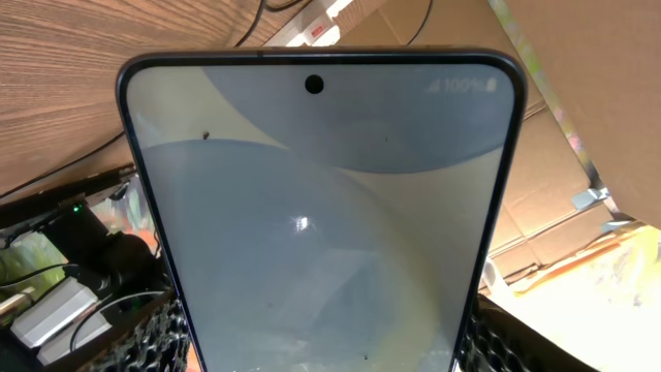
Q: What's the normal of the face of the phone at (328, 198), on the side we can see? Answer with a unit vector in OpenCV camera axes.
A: x=-0.05, y=0.46, z=-0.88
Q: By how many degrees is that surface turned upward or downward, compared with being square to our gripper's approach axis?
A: Down by 2°
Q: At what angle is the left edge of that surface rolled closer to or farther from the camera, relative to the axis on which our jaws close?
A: Farther by 2°
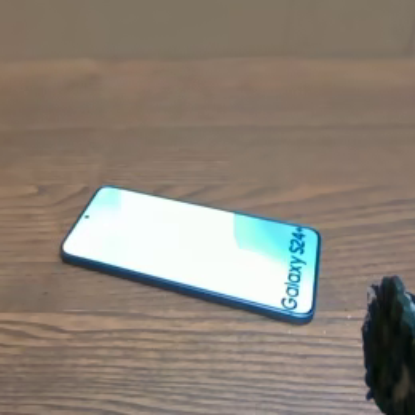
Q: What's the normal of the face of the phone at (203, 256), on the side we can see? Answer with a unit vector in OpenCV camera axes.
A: x=0.06, y=-0.76, z=-0.65
